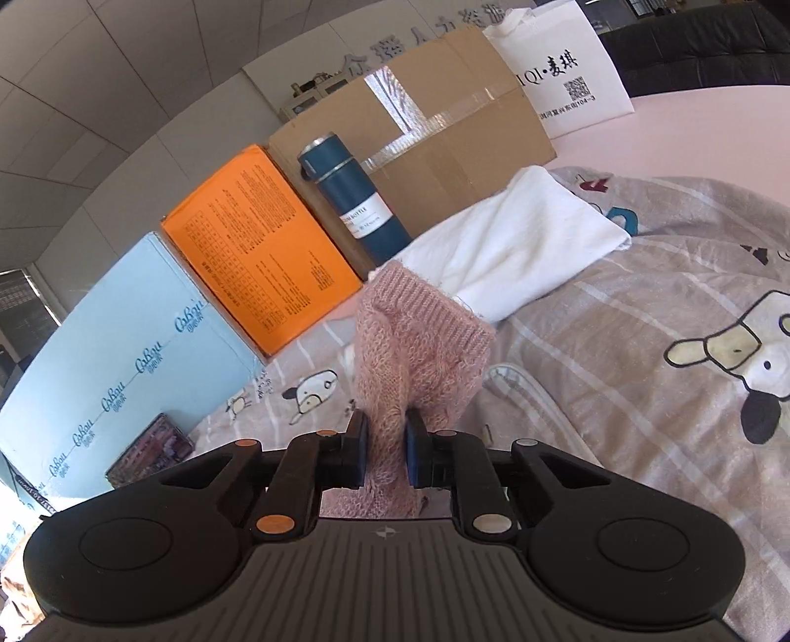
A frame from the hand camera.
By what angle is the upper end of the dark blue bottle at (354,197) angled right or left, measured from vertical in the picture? left by 37°
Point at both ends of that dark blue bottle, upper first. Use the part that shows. (312,142) and (395,254)
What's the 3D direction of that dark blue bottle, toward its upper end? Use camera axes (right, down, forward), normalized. x=-0.56, y=-0.73, z=-0.40
